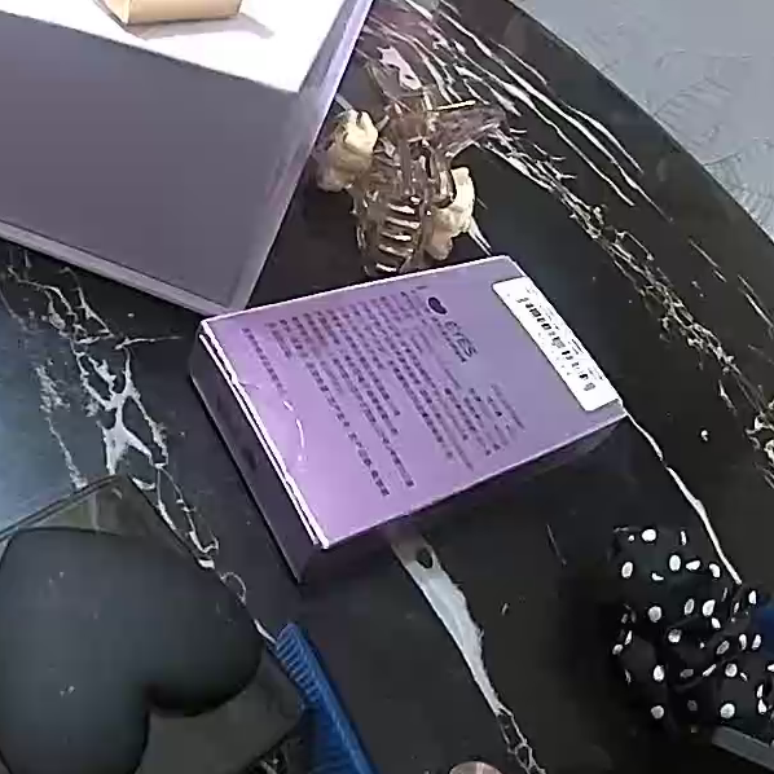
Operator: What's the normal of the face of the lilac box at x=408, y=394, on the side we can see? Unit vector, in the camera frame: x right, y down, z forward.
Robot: [0.39, -0.57, -0.72]
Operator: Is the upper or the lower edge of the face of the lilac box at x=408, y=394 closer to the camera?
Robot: the lower edge
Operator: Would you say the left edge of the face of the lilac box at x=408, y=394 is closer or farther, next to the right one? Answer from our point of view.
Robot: closer
